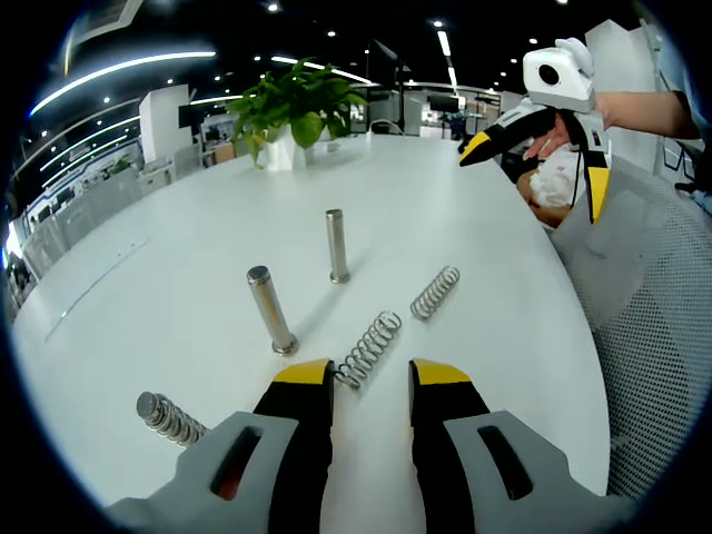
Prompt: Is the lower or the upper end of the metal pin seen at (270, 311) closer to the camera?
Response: The upper end.

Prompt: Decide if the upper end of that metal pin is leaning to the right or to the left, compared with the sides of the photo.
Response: To the left.

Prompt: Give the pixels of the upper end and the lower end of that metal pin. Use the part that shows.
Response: (254, 266) and (288, 354)

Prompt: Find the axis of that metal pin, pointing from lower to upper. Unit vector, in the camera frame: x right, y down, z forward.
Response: [-0.03, -0.81, -0.59]

